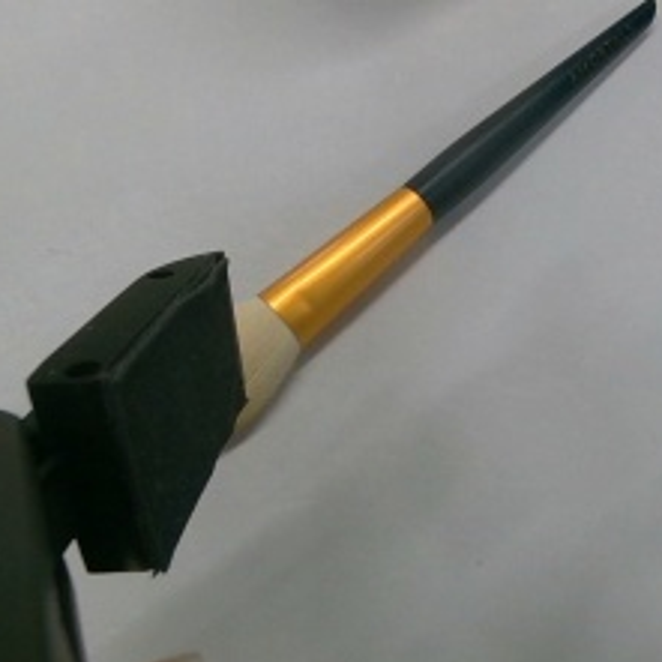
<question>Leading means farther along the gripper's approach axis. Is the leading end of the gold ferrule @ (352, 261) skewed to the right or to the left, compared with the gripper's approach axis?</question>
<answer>Right</answer>
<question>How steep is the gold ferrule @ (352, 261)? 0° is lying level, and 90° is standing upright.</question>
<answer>1 deg</answer>
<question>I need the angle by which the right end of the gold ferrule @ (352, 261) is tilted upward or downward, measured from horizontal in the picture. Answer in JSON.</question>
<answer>{"direction": "up", "degrees": 40}</answer>
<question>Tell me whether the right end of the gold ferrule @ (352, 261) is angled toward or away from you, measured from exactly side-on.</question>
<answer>Away</answer>
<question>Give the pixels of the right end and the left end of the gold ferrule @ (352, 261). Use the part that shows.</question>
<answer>(422, 202) and (281, 320)</answer>
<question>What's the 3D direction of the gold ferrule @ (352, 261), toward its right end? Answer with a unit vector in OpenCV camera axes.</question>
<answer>x=0.73, y=-0.64, z=0.22</answer>
